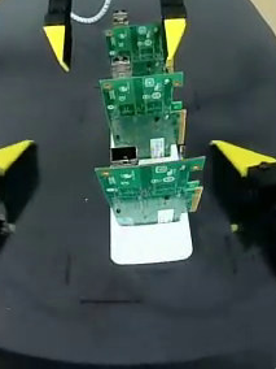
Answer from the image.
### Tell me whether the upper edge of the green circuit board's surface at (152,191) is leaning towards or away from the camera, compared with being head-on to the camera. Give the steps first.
Normal (right, down, forward): [0.06, 0.89, -0.45]
Result: Towards the camera.

